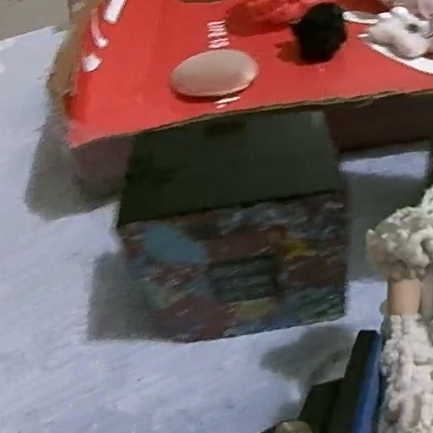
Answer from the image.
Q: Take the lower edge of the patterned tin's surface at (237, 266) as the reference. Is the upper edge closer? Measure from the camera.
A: Yes.
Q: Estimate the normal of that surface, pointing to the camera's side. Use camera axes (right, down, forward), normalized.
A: (0.02, 0.70, -0.71)
